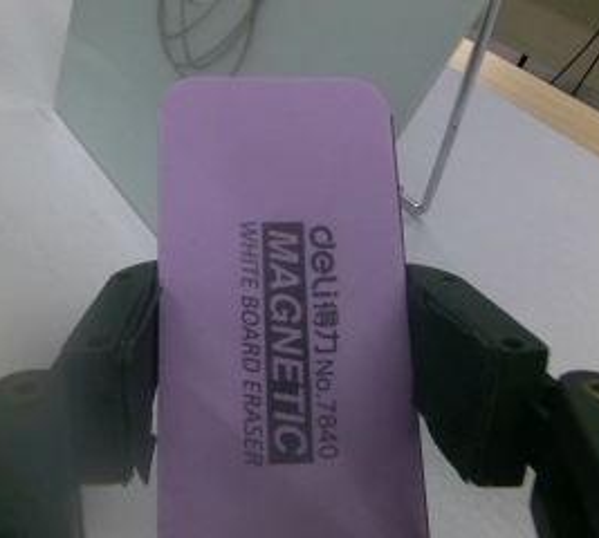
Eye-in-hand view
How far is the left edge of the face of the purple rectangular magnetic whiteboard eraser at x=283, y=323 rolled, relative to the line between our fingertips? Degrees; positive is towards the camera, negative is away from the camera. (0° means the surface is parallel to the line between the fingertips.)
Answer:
0
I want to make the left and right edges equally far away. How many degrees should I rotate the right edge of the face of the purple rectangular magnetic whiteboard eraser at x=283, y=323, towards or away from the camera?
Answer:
turn it towards the camera by 6 degrees
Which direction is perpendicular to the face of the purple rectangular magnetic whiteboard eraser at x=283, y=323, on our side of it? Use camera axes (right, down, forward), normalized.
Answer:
[0.14, -0.16, -0.98]
